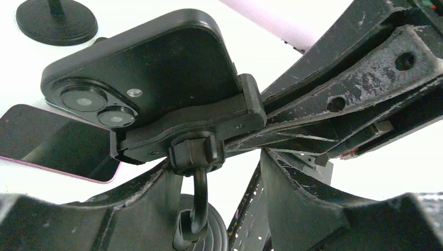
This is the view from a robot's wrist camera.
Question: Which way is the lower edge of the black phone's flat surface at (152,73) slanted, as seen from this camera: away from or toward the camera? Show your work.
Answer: Normal (right, down, forward): (0.17, 0.85, -0.50)
Result: Away

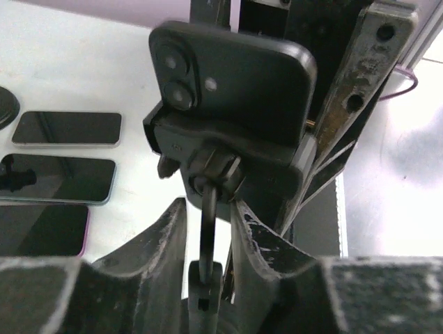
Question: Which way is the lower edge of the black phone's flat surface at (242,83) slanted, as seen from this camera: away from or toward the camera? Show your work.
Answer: Normal (right, down, forward): (-0.44, 0.69, -0.57)
Result: Away

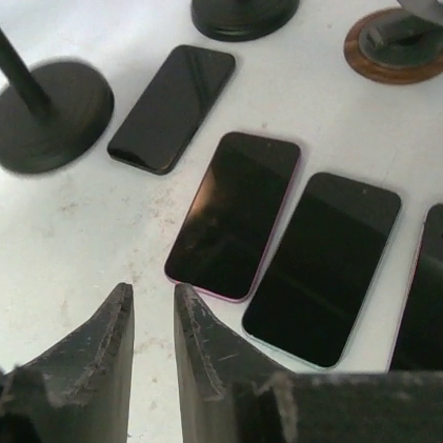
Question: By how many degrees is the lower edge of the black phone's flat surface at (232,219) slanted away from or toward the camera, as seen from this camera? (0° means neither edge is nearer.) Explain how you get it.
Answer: Normal (right, down, forward): (-0.12, -0.46, -0.88)
Result: 28 degrees toward

